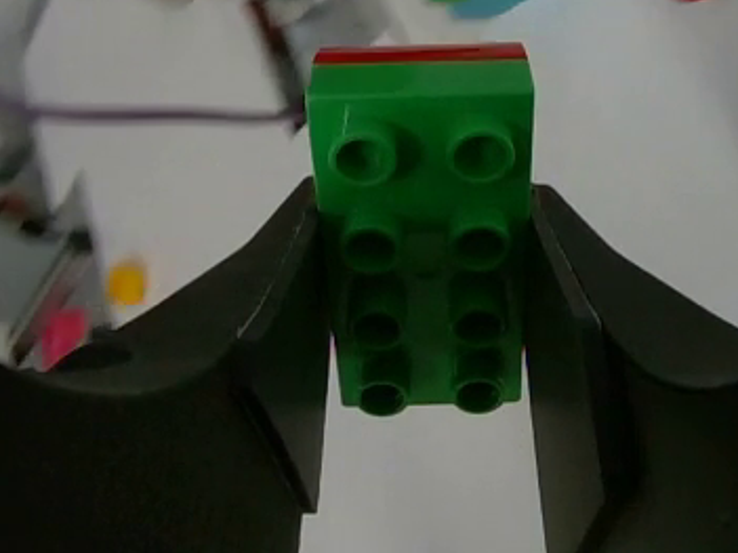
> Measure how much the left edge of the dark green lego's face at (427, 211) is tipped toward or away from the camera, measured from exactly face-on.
away from the camera by 1°
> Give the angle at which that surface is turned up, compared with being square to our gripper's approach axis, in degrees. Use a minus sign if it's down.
21
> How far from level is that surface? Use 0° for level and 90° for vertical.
54°
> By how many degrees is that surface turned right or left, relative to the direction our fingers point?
left by 1°
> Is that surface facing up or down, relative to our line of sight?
down
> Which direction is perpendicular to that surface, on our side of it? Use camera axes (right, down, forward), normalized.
(-0.07, 0.66, -0.75)
